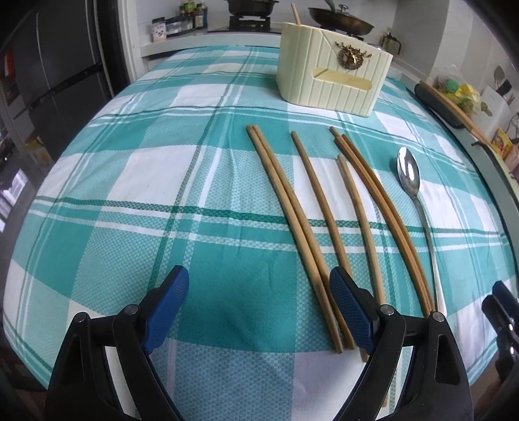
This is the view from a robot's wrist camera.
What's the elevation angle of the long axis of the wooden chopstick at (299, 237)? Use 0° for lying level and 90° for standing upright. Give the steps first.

Ends: lower (341, 352); upper (249, 124)
Axis, upper to lower (right, down, forward): (0.27, 0.81, -0.52)
Up: (0.07, -0.55, -0.83)
Result: 1 degree.

